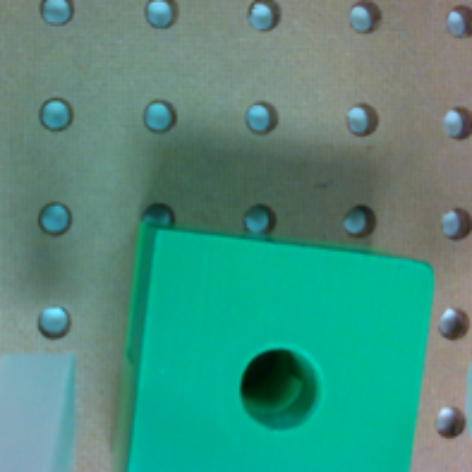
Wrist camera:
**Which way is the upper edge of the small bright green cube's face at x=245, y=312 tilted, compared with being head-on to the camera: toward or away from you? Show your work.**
Normal (right, down, forward): [0.26, 0.09, -0.96]
Result: toward

